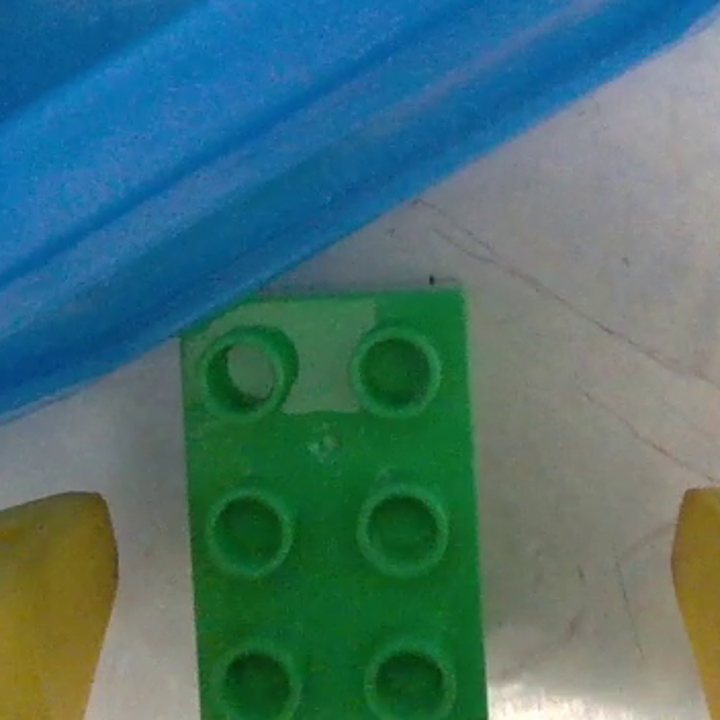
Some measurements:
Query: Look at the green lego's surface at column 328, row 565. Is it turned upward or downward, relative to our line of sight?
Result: Down
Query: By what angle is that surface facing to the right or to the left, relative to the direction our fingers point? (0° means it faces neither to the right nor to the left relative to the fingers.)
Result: Left by 4°
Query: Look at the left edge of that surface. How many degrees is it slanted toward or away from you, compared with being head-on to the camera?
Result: Away by 8°
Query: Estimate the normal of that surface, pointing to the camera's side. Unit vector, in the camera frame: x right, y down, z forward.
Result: (-0.10, 0.12, -0.99)
